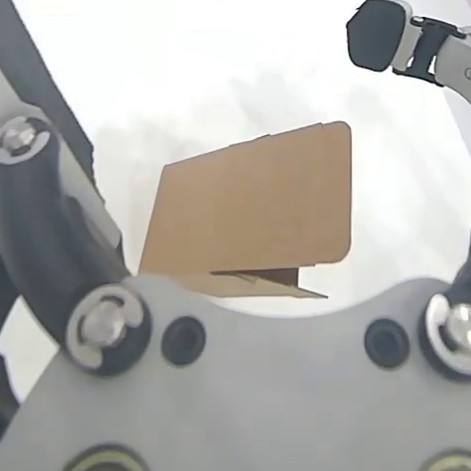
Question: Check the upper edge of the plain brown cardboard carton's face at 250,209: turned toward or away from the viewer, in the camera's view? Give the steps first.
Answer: Normal (right, down, forward): [-0.68, -0.28, -0.68]
Result: Away.

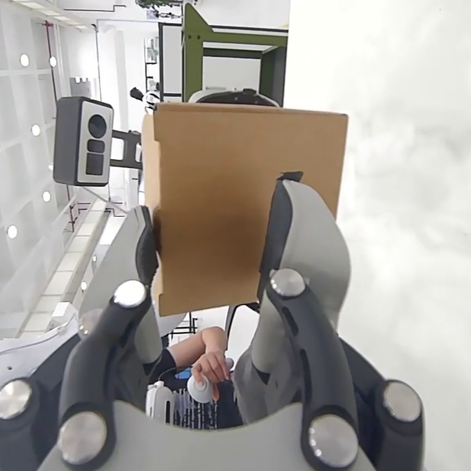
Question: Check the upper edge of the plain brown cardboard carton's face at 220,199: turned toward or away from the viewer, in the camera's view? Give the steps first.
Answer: Normal (right, down, forward): [0.32, 0.35, -0.88]
Result: Toward.

